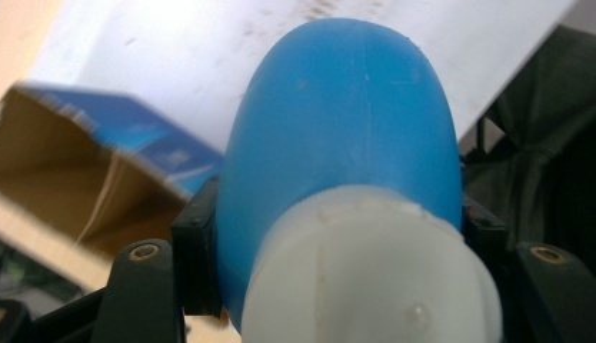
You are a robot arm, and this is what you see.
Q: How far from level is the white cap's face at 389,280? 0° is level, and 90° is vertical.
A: 27 degrees.
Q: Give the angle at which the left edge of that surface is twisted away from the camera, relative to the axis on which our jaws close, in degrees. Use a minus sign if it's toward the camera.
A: 1
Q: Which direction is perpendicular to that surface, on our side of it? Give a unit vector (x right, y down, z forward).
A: [-0.01, -0.22, -0.98]
